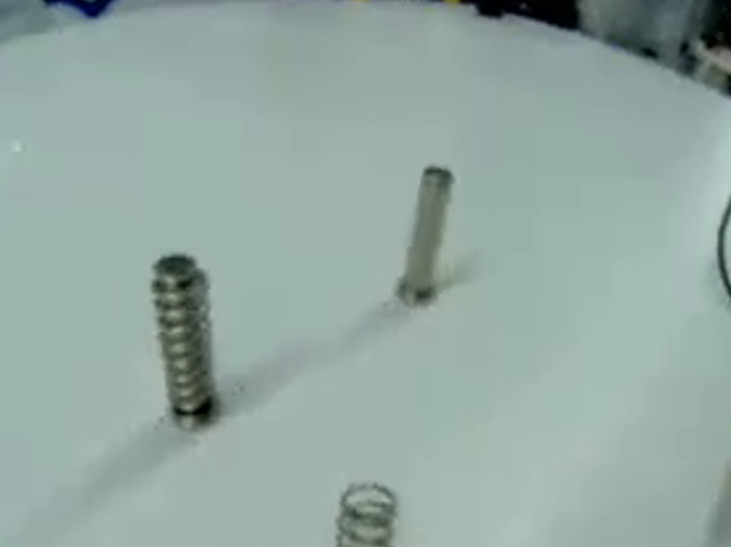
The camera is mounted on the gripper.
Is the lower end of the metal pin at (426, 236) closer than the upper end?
No.
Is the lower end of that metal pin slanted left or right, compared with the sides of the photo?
Left.
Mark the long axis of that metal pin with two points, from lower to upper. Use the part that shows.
(413, 305) and (438, 167)
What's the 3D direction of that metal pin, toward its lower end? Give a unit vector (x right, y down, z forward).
x=-0.10, y=0.82, z=0.56
